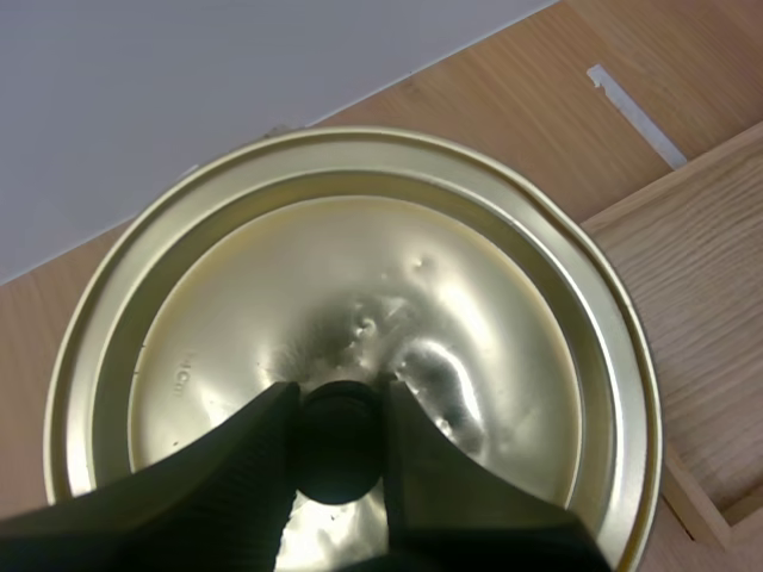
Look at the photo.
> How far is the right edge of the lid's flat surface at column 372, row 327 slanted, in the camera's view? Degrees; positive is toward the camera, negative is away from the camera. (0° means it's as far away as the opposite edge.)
5
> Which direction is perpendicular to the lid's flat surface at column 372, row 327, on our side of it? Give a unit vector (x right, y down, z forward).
x=-0.06, y=-0.05, z=-1.00
